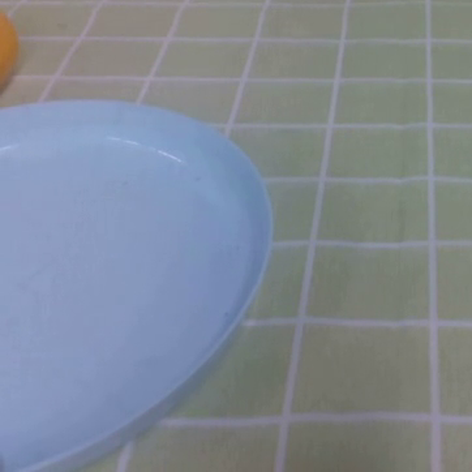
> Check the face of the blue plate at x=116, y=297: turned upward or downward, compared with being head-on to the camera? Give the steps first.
Normal (right, down, forward): (-0.12, -0.68, -0.72)
Result: Upward
